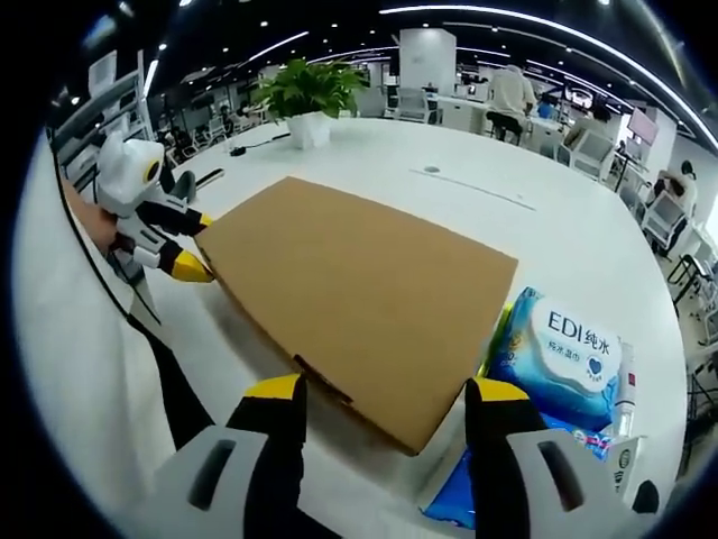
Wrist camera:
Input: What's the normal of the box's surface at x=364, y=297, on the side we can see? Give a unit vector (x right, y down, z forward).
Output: [-0.11, -0.69, -0.71]
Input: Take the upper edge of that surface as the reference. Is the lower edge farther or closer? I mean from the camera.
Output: Closer
